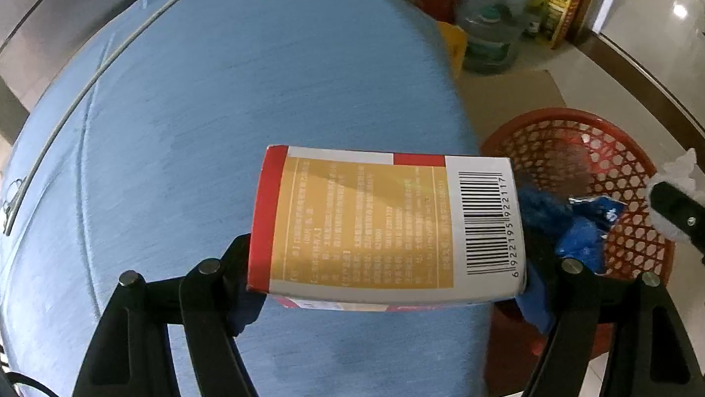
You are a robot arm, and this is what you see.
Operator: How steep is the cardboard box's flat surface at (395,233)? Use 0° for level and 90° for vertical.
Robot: 9°
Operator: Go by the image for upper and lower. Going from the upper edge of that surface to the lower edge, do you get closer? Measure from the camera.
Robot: Yes
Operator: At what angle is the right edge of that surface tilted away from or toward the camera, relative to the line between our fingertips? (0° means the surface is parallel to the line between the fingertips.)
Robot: 4° away
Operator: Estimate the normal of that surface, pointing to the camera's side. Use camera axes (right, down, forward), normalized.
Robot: (-0.01, -0.34, -0.94)
